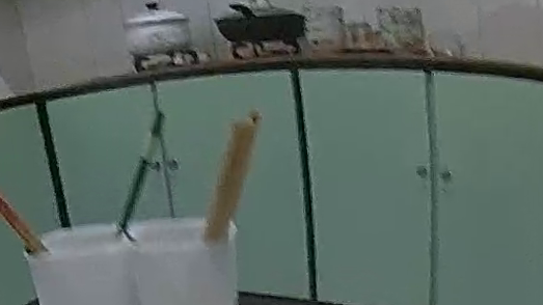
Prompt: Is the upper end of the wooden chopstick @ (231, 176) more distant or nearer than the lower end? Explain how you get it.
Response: Ends: upper (251, 110); lower (212, 243)
Axis, lower to upper (right, down, forward): (0.29, -0.84, -0.46)
Result: nearer

